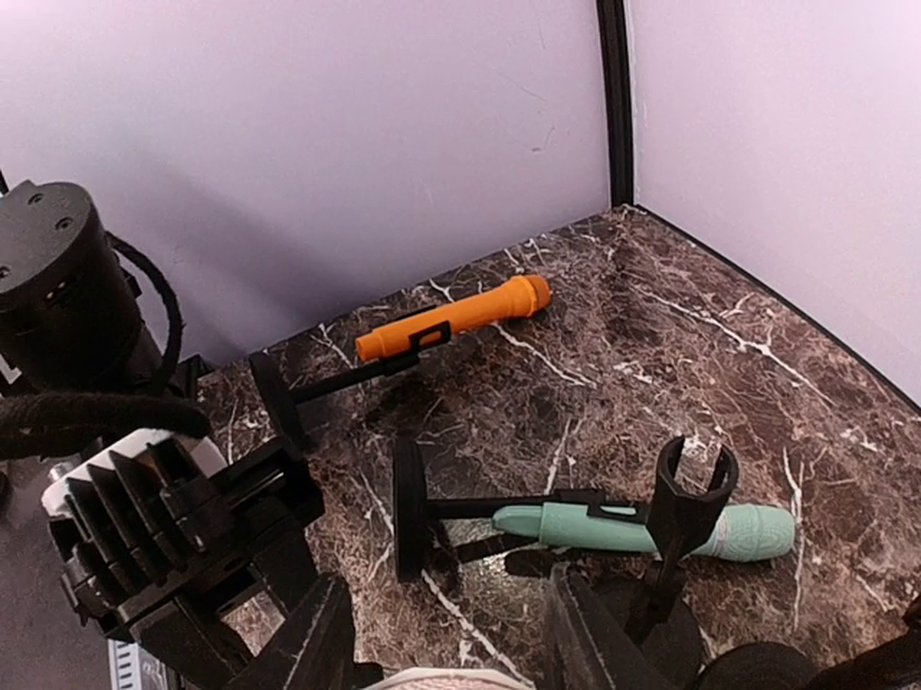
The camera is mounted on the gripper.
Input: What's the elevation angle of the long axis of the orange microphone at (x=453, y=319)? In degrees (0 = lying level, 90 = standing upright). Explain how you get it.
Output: Ends: left (x=356, y=349); right (x=549, y=289)
Axis, right to left (right, down, forward): (-0.86, 0.29, -0.41)
Up: (-0.17, -0.73, -0.66)
Result: 12°
